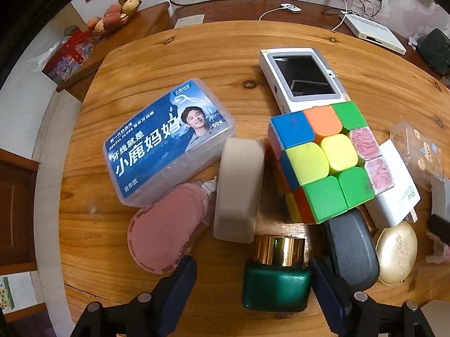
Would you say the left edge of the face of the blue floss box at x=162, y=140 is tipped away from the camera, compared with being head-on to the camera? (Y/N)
Y
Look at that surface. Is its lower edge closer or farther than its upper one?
closer
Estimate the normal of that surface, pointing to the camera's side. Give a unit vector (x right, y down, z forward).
x=-0.11, y=-0.29, z=-0.95
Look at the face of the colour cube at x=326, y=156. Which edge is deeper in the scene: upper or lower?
upper
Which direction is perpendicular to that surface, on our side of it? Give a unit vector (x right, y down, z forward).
x=-0.12, y=-0.29, z=-0.95
